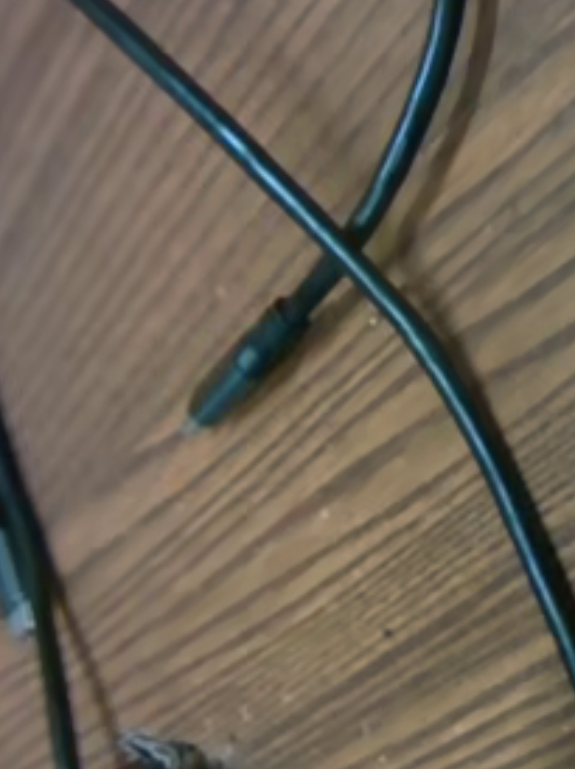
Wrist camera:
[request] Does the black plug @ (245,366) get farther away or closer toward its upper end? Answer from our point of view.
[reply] closer
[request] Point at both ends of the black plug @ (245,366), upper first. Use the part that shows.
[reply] (301,307) and (188,427)
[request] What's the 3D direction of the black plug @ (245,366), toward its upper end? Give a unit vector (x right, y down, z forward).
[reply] [0.53, -0.58, -0.62]
